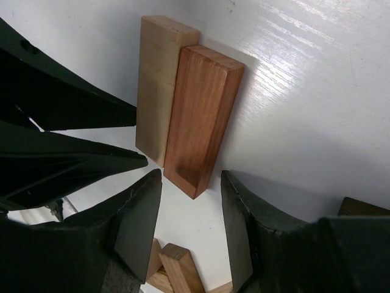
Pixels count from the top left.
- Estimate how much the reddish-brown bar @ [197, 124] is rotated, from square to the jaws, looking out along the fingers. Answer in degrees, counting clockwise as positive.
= 12
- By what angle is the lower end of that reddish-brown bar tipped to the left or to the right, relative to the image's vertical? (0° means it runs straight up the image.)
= 13 degrees to the left
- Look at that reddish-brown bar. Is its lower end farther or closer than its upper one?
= farther
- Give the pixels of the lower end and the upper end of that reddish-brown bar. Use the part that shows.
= [180, 196] and [213, 48]
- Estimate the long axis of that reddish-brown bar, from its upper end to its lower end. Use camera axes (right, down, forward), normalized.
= x=-0.18, y=0.78, z=0.60
